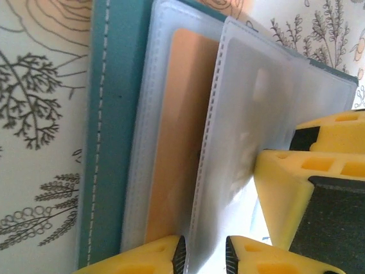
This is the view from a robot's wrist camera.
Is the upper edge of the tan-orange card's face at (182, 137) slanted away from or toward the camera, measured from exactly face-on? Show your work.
Normal (right, down, forward): [0.60, 0.28, -0.75]
Result: Toward.
